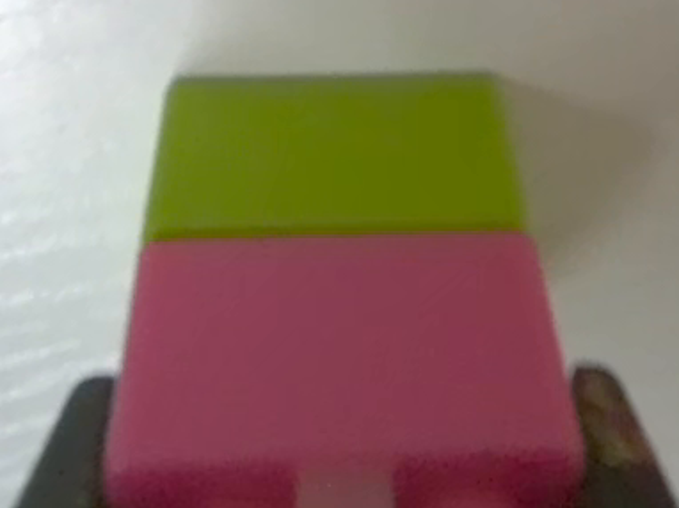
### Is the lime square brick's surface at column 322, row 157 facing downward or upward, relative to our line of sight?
up

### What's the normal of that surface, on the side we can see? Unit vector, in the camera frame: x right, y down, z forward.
(0.05, -0.81, -0.58)

